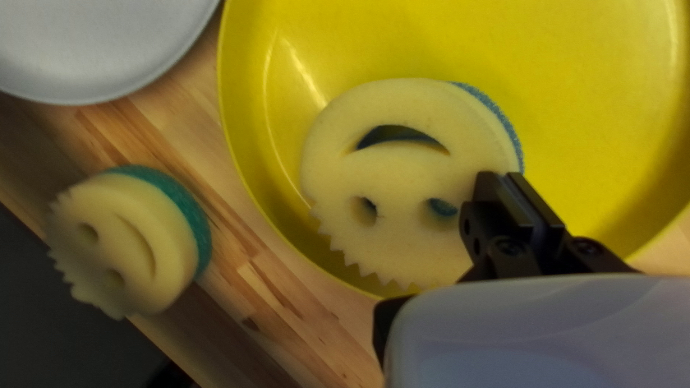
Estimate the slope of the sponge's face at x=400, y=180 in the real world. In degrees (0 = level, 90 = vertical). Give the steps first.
Normal (right, down, forward): (-0.31, 0.41, -0.86)
Up: (-0.18, 0.37, -0.91)
Result: 8°

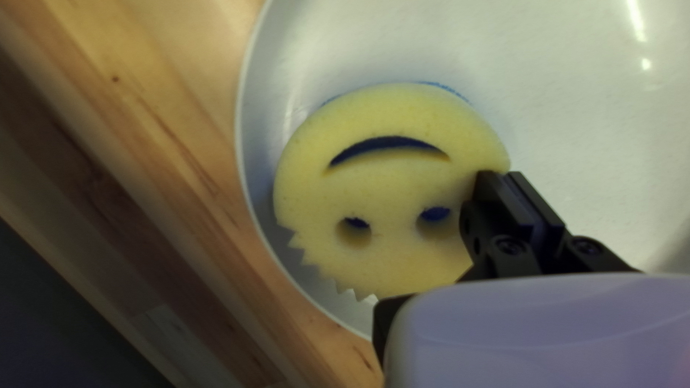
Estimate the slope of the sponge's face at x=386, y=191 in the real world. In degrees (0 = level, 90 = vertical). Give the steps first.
Normal (right, down, forward): (-0.08, 0.46, -0.88)
Up: (-0.07, 0.43, -0.90)
Result: 2°

